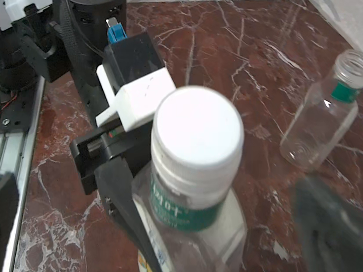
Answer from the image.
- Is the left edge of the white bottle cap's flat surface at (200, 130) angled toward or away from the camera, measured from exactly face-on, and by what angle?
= 8° toward
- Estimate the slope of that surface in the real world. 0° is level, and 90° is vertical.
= 9°
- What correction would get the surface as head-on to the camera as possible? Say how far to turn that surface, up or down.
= turn it 26° down
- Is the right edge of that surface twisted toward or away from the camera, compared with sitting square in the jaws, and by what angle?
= 0°
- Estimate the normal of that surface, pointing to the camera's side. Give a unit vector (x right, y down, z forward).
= [0.07, -0.42, -0.91]
